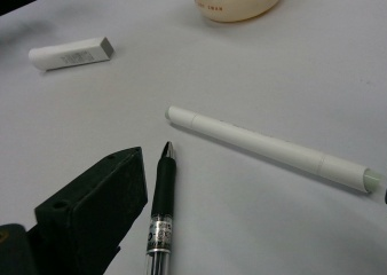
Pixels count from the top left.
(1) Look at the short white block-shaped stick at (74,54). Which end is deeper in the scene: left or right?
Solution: Left.
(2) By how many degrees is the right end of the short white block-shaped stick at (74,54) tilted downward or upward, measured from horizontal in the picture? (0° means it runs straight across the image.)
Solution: Up by 9 degrees.
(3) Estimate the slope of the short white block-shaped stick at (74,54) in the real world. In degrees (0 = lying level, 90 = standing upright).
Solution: 2 degrees.
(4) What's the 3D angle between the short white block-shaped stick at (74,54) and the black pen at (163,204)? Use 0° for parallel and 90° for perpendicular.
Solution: 84 degrees.
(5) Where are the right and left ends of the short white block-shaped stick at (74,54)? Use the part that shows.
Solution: (112,47) and (30,61)
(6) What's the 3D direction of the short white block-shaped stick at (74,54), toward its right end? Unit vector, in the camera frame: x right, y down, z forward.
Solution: x=0.95, y=-0.11, z=-0.31
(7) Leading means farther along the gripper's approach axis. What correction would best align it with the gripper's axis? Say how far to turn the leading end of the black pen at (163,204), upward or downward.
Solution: Turn it down by 32 degrees.
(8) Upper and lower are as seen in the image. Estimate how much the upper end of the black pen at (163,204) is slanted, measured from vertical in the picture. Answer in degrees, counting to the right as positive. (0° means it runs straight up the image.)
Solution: 6
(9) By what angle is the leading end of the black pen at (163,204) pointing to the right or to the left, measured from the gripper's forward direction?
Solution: Left by 7 degrees.
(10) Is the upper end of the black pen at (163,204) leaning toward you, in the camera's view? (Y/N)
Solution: N
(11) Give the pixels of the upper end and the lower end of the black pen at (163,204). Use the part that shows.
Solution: (169,142) and (156,274)
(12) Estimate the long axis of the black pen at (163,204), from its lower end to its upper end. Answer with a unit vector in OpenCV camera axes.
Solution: x=0.02, y=-0.76, z=0.65
